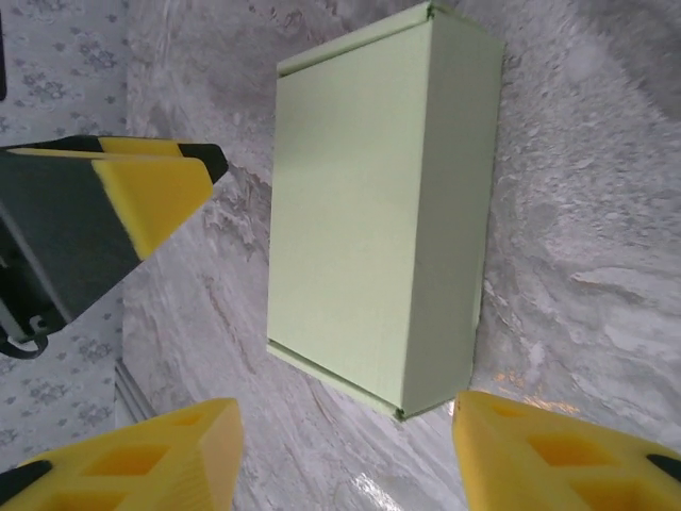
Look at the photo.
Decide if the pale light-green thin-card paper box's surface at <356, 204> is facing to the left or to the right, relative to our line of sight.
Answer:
To the left.
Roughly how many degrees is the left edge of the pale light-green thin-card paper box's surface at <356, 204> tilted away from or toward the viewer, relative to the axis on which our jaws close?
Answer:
49° away from the viewer.
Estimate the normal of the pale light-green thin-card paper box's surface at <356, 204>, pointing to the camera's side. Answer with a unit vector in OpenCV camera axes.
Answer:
x=-0.76, y=0.03, z=-0.65
